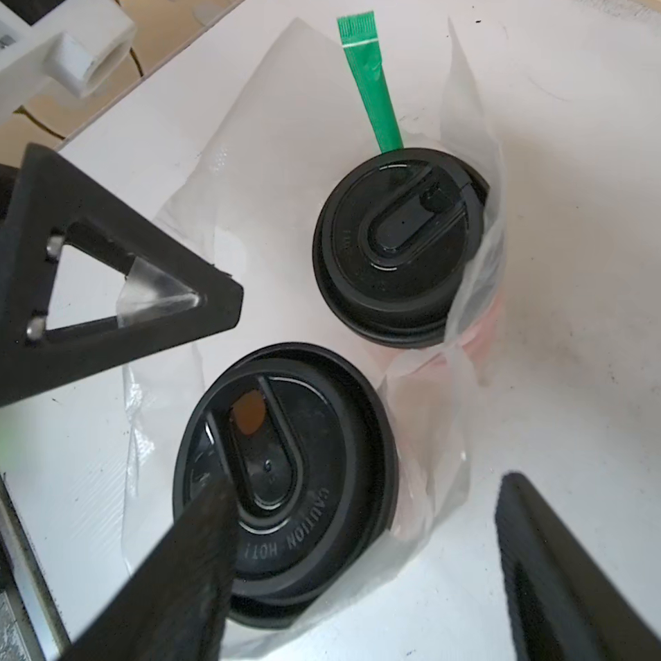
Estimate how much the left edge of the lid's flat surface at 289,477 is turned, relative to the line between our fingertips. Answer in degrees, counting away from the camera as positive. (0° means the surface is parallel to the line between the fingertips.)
12
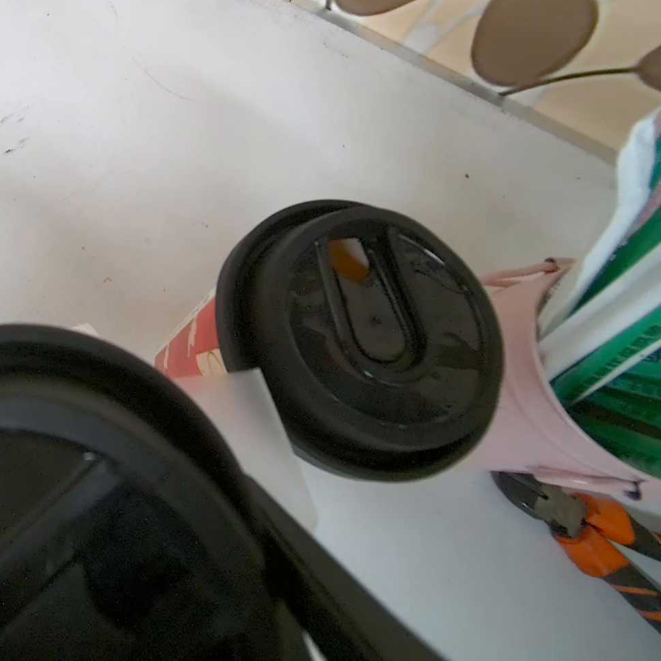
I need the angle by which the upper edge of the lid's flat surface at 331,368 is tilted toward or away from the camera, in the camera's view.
8° away from the camera.
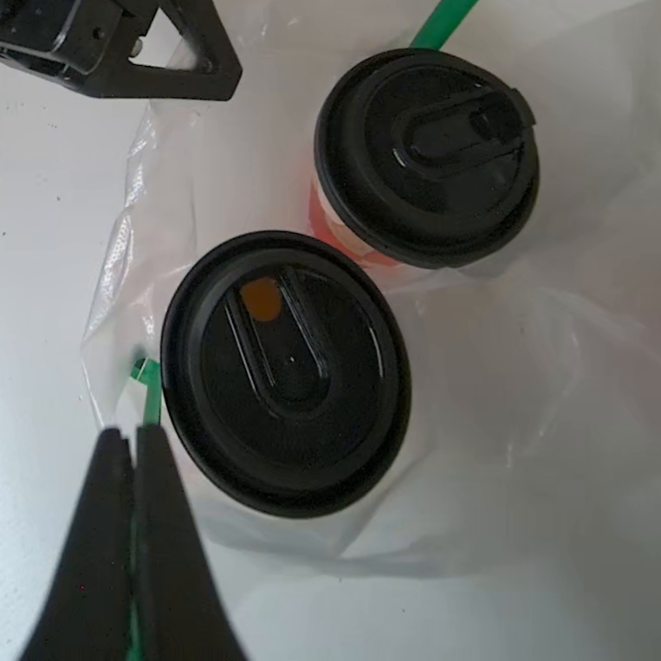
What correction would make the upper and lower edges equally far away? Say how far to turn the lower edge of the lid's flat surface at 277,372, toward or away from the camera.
Turn it 5° away from the camera.
